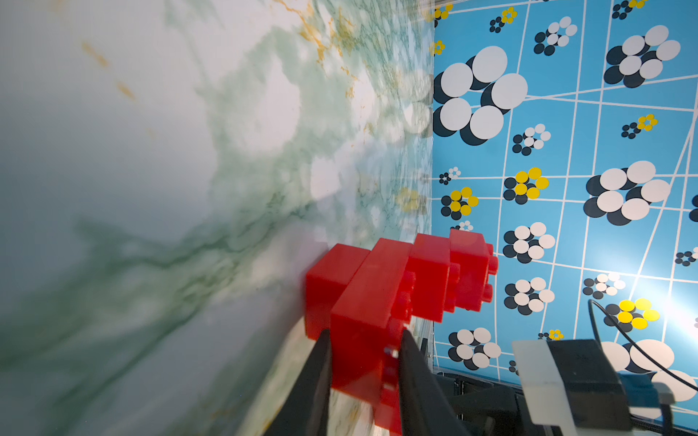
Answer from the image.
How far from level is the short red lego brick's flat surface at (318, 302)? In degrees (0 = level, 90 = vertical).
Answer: 85°.
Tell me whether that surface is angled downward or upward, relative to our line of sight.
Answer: Downward.
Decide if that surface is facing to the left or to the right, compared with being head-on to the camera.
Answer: To the left.
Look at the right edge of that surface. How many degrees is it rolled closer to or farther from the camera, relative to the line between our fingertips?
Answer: 16° closer to the camera.
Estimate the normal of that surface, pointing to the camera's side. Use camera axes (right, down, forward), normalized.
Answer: [-0.33, 0.22, -0.92]
